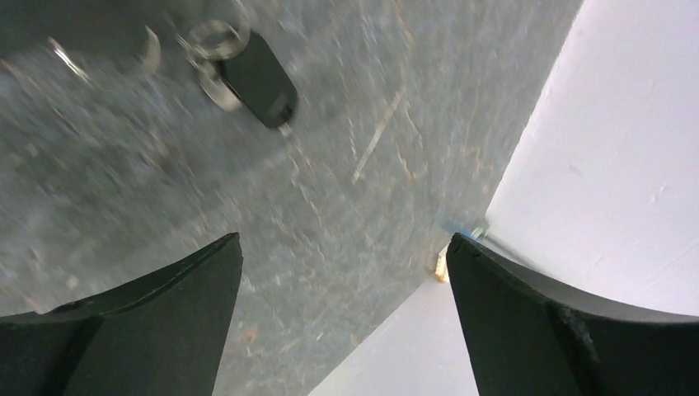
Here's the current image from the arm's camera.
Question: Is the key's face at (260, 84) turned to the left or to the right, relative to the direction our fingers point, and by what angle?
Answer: right by 45 deg

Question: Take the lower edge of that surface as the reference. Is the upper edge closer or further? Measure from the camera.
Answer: closer

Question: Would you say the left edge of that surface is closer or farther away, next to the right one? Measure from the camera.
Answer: closer

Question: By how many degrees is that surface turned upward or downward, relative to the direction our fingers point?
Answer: up by 6 deg

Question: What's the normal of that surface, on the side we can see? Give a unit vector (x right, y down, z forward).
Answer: x=0.71, y=0.50, z=-0.50

